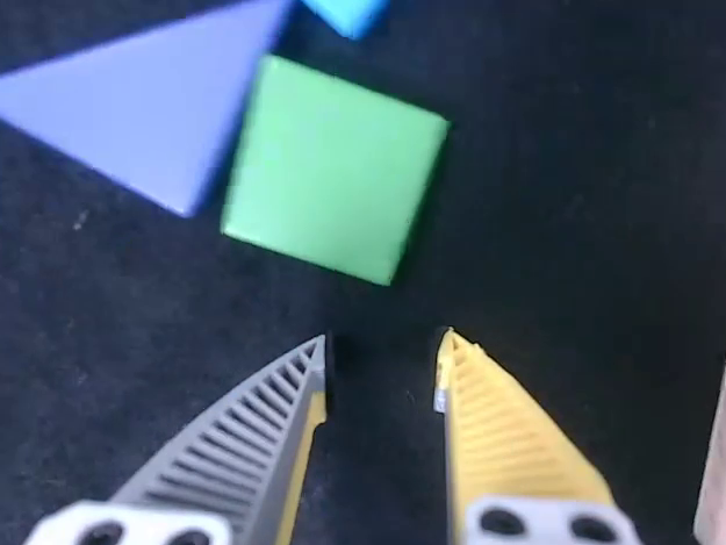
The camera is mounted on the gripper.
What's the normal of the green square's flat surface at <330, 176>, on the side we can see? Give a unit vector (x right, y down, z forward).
[0.02, 0.28, -0.96]
